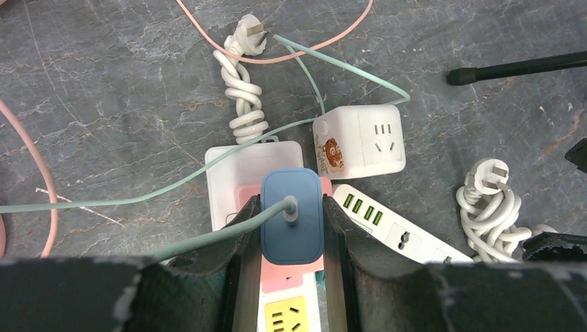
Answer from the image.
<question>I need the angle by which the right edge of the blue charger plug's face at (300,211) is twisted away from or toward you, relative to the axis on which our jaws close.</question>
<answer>3 degrees away</answer>
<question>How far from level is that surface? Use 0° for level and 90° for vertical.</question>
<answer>17 degrees</answer>
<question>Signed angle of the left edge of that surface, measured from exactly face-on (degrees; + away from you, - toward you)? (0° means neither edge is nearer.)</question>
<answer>-4</answer>
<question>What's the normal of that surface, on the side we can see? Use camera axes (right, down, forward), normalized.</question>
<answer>x=0.05, y=-0.27, z=-0.96</answer>
